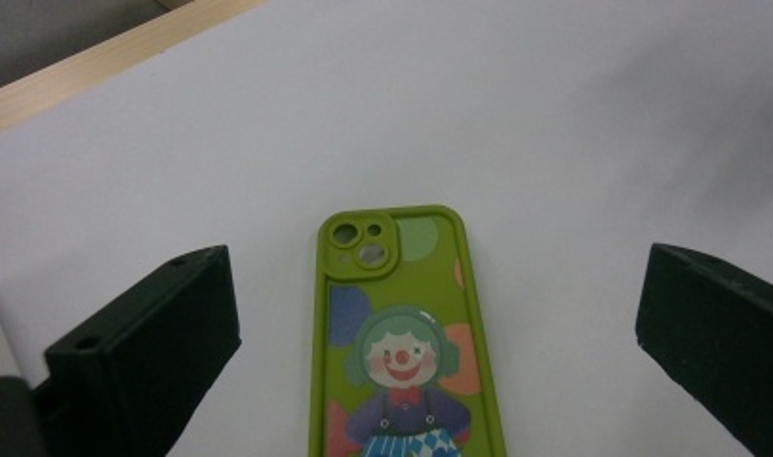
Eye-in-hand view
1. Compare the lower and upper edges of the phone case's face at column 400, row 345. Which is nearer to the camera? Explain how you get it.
Normal (right, down, forward): (-0.06, -0.56, -0.82)
Result: lower
